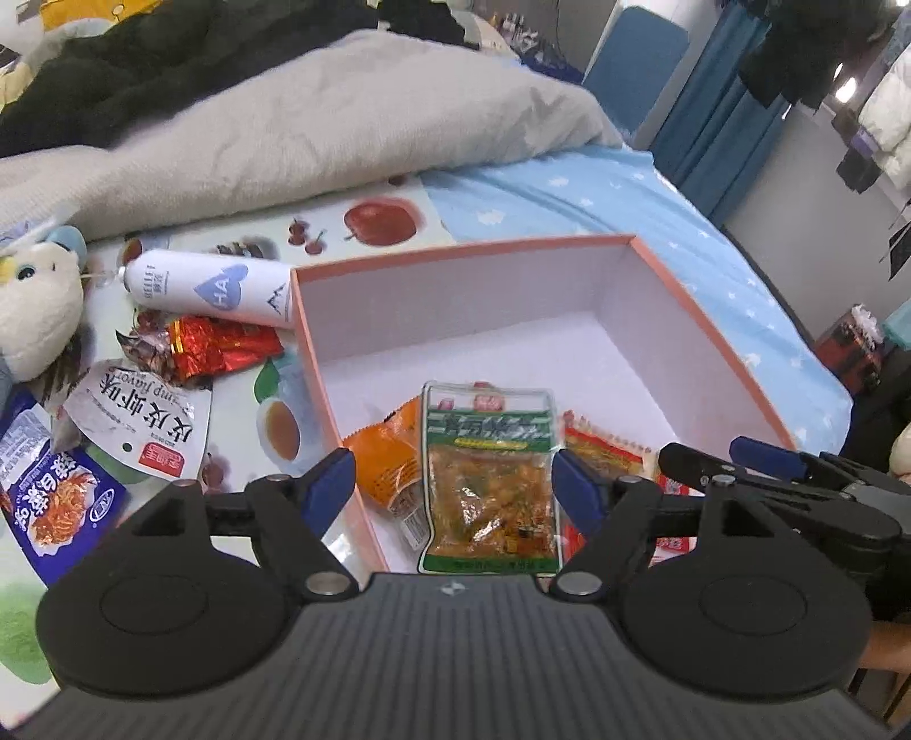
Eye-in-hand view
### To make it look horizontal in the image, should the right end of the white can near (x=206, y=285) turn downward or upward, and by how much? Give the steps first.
Ends: right (x=298, y=299); left (x=117, y=274)
Result: Turn it 8° up

